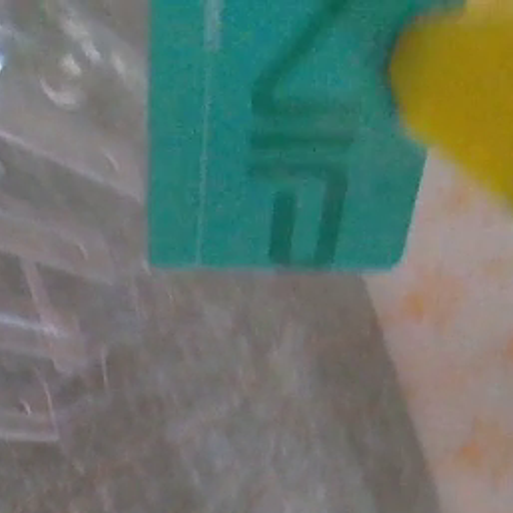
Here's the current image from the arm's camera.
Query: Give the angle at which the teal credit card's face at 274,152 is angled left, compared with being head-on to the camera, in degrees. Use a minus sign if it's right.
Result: 0
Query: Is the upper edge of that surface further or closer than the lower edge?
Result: closer
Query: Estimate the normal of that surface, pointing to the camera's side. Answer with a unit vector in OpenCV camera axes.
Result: x=-0.02, y=0.40, z=-0.91
